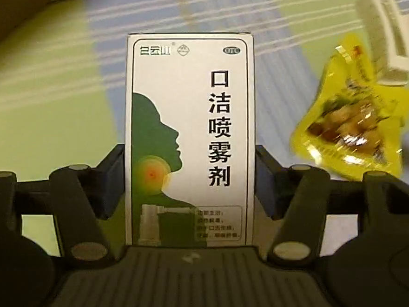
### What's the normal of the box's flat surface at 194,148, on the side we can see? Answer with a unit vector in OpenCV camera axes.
[0.02, 0.04, -1.00]

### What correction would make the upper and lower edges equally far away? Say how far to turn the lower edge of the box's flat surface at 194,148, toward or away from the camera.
Turn it toward the camera by 1°

